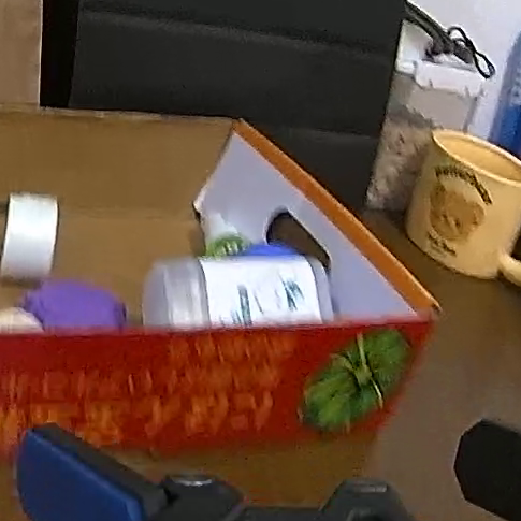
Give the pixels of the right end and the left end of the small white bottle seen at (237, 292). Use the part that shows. (332, 289) and (141, 295)
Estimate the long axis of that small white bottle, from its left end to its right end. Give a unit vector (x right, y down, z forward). x=0.91, y=-0.01, z=0.40
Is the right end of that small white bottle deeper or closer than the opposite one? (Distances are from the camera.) Deeper.
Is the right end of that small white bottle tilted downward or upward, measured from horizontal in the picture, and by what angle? 2 degrees up.
